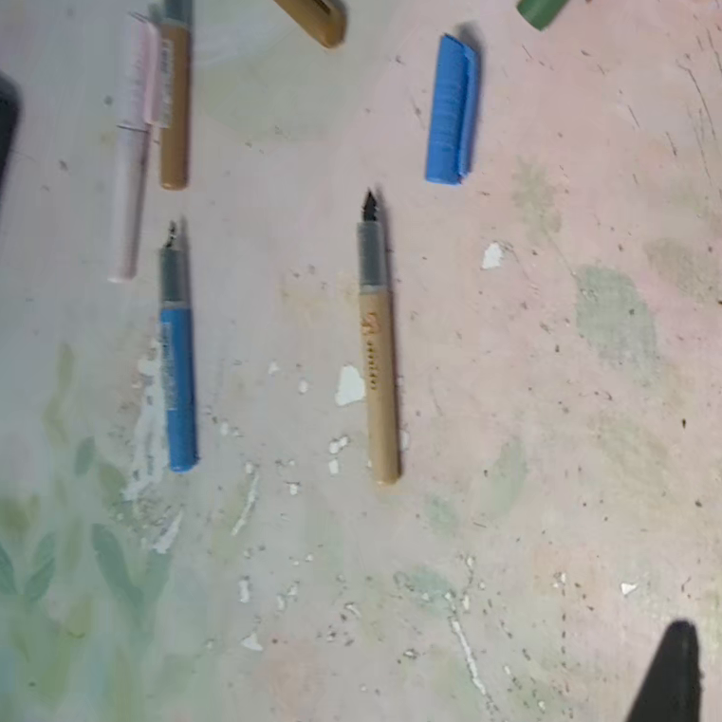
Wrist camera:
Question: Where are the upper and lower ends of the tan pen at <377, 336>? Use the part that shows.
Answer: <368, 191> and <387, 484>

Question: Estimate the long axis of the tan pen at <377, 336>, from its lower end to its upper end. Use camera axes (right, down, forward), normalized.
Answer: [-0.08, -1.00, -0.02]

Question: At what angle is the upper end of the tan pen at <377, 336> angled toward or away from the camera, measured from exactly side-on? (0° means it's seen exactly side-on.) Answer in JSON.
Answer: {"direction": "none", "degrees": 0}

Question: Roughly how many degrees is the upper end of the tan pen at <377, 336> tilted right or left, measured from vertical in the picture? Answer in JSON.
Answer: {"direction": "left", "degrees": 4}

